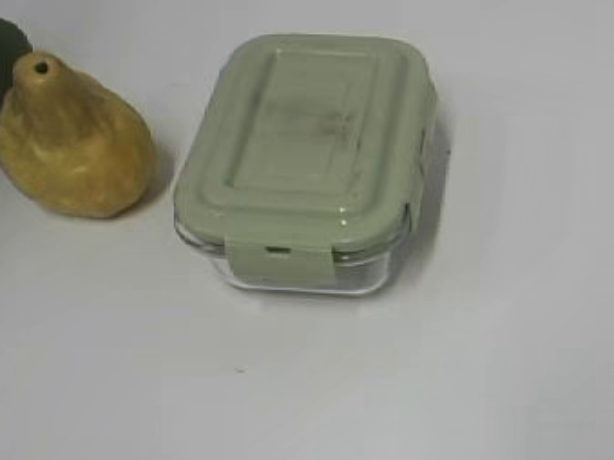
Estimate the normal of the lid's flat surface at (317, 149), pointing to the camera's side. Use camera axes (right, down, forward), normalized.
x=-0.13, y=-0.69, z=-0.71
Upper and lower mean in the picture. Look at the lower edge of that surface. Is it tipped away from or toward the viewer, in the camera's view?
toward the viewer
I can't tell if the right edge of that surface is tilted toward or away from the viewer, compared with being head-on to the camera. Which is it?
toward the viewer
